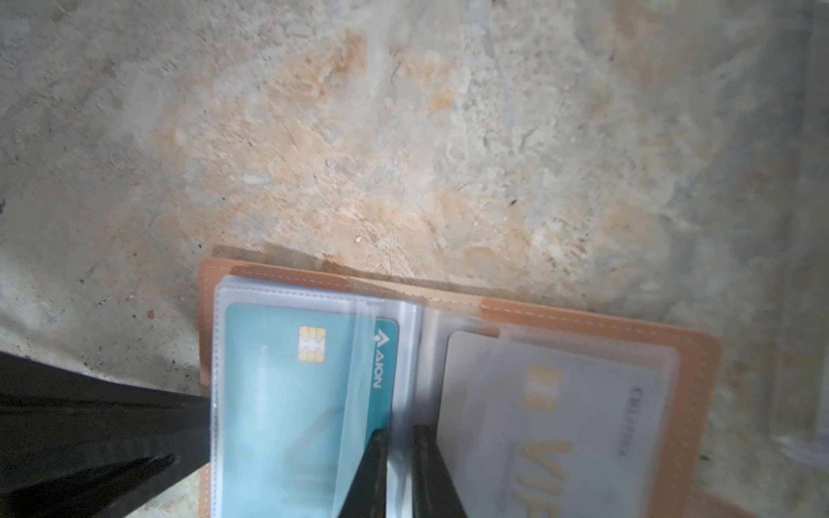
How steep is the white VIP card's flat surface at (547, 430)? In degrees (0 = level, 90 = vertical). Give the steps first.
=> Normal (right, down, forward): [-0.20, 0.06, -0.98]
Up: [-0.20, 0.05, -0.98]
Result: 1°
